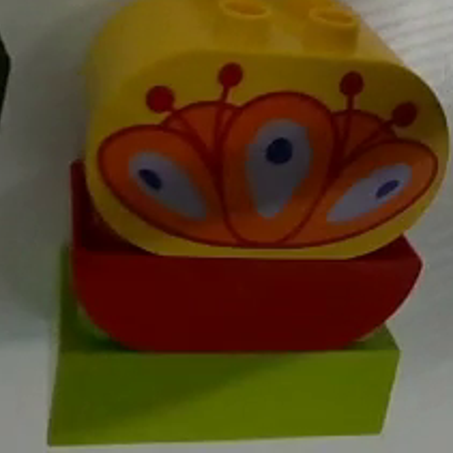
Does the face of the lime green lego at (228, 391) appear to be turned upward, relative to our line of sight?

no

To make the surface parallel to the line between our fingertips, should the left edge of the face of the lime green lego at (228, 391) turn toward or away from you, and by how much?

turn it away from me by 14 degrees

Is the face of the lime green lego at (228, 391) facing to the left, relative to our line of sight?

no

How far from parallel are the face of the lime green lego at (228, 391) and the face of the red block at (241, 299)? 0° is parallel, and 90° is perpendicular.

2 degrees

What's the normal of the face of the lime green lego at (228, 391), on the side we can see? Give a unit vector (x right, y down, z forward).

[0.21, 0.53, -0.82]

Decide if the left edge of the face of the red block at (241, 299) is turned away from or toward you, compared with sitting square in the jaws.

toward me

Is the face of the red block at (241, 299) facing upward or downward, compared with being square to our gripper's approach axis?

upward

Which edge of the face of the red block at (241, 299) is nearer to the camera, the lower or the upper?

the upper edge

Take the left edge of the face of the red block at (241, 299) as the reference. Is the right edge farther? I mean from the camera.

yes

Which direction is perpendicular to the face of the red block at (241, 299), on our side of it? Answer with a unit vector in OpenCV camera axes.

[0.18, 0.56, -0.81]

